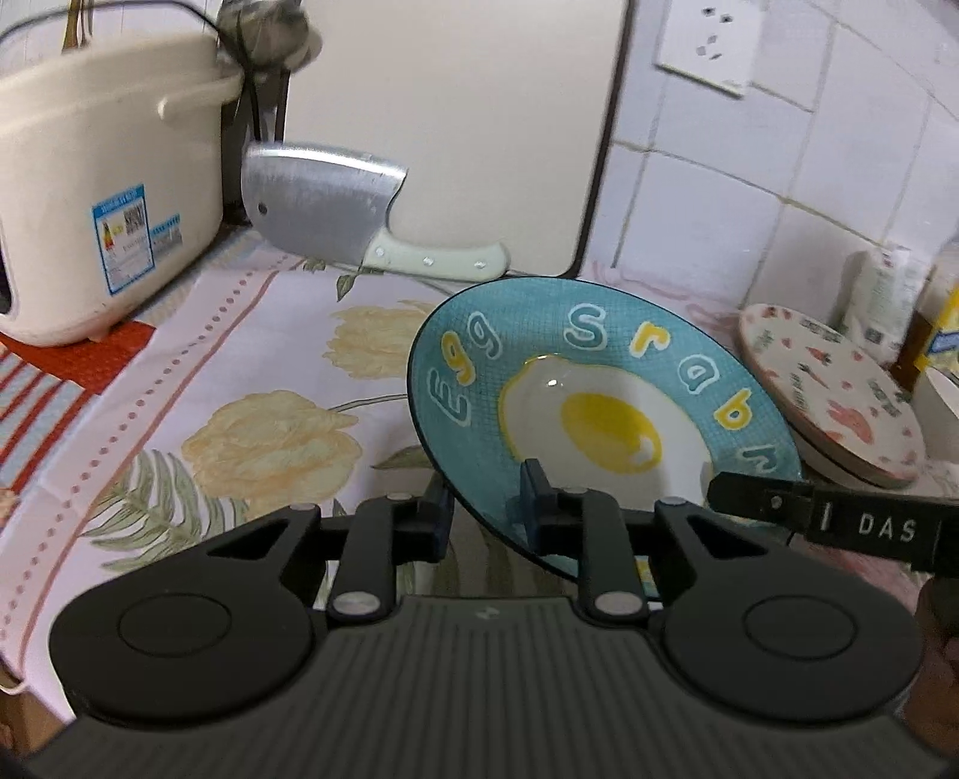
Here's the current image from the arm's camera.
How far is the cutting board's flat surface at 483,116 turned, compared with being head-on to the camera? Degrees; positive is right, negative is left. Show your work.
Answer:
Normal (right, down, forward): (-0.12, 0.53, -0.84)
Result: -6
